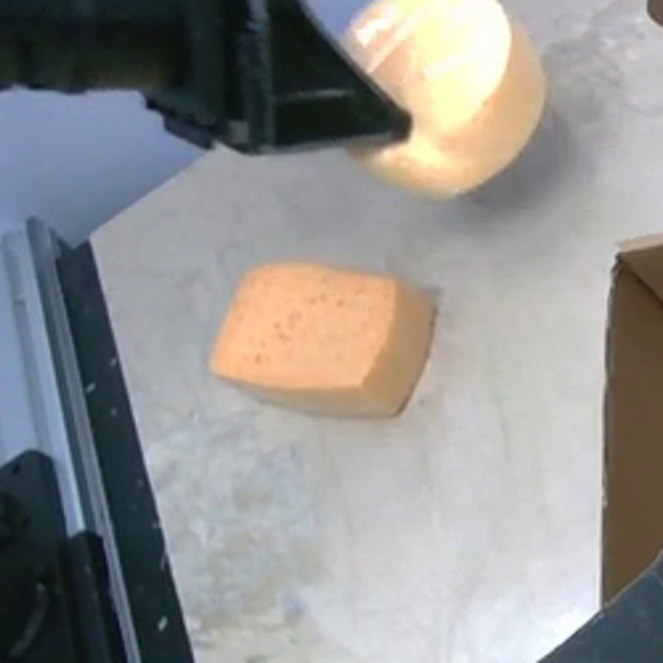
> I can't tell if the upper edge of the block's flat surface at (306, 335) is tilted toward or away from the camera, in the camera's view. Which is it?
away
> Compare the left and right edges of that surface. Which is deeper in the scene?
left
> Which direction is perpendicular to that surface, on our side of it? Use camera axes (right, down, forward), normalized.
[-0.58, -0.45, -0.68]
